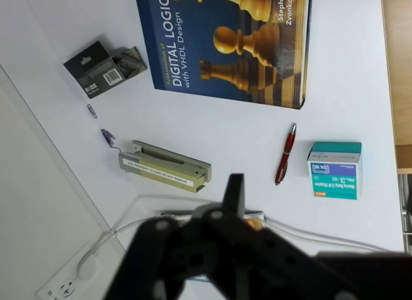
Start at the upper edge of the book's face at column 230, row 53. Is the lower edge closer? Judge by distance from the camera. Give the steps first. Normal (right, down, forward): x=-0.48, y=0.48, z=-0.73
Result: No.
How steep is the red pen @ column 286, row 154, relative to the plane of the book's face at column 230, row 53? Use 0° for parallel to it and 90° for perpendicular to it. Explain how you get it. Ends: upper column 294, row 123; lower column 277, row 185
Axis, lower to upper (right, down, forward): x=0.07, y=-0.80, z=-0.60
Other normal: x=-0.48, y=0.48, z=-0.73
Result: 1°.
